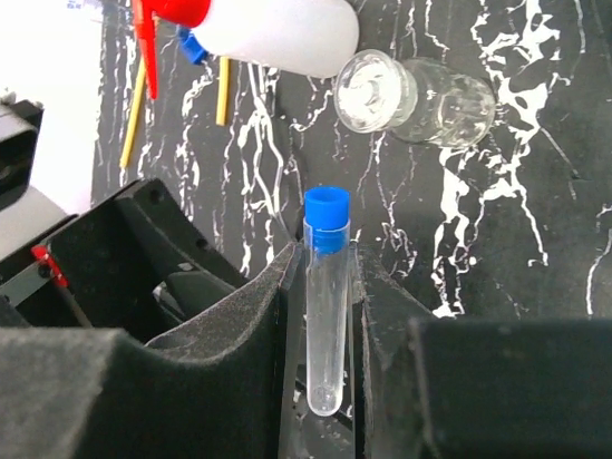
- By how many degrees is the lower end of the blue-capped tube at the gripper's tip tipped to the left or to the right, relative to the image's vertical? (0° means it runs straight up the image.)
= left by 1°
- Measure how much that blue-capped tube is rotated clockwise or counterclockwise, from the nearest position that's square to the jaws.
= CW by 2°
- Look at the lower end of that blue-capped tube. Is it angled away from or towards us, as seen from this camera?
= away
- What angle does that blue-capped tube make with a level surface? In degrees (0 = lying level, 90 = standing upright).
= 16°
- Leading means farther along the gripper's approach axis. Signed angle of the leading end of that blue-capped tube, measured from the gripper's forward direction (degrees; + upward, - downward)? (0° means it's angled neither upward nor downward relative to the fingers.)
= 65
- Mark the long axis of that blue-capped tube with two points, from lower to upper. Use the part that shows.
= (325,416) and (328,187)
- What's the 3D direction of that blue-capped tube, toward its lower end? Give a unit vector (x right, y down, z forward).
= (0.01, 0.88, 0.48)
